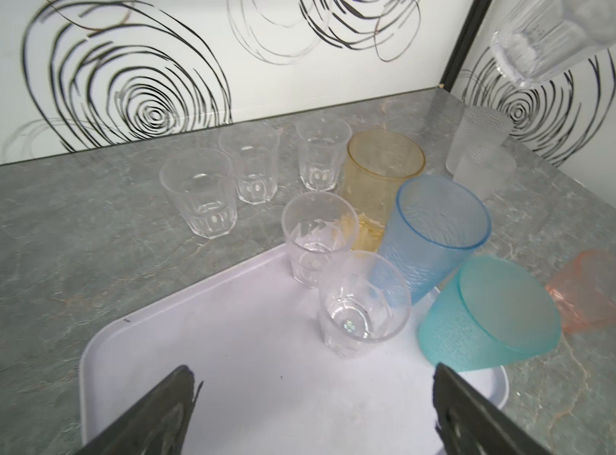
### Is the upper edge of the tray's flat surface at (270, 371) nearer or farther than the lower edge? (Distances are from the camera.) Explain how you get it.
Normal (right, down, forward): [0.05, -0.63, -0.78]
Result: farther

